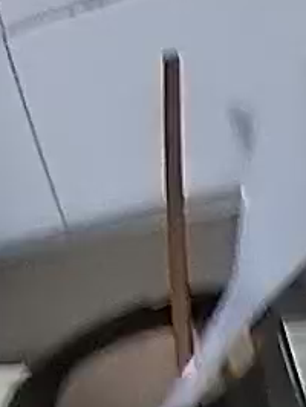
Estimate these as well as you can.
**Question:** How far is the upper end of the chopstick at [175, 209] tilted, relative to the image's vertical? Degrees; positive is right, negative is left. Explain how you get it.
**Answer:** Ends: upper [172, 51]; lower [185, 369]
Result: -2

